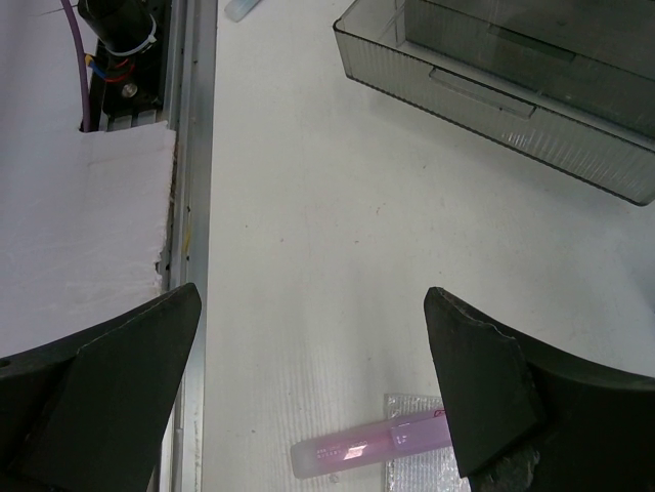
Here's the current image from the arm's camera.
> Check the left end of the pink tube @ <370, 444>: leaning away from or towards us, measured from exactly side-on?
away from us
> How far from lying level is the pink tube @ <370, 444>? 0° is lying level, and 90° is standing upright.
6°
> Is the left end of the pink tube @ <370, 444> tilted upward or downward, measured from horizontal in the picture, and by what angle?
downward by 13°
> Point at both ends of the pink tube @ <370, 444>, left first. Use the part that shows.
<291, 462> and <449, 426>
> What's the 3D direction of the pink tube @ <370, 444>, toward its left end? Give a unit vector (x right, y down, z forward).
x=-0.93, y=0.31, z=0.19
